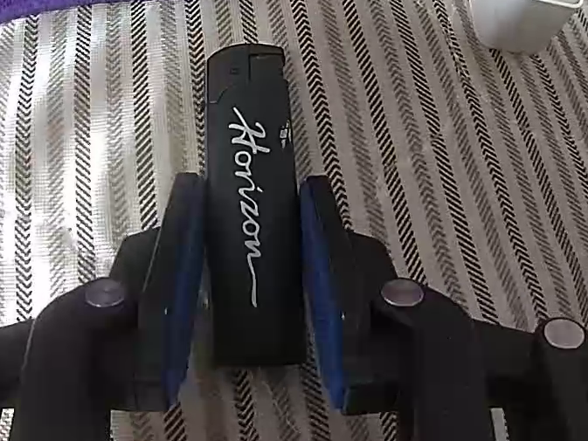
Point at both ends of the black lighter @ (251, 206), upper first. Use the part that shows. (241, 44) and (262, 366)
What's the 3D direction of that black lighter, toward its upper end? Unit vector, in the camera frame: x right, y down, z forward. (-0.09, -0.98, 0.17)
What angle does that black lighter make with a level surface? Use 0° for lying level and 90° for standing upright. 3 degrees
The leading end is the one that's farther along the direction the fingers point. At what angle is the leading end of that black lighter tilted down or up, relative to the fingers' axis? 47 degrees up
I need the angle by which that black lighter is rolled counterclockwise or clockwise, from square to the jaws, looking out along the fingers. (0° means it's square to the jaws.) 5 degrees counterclockwise
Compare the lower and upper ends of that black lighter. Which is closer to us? the lower end
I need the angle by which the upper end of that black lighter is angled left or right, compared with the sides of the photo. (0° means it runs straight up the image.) 4 degrees left
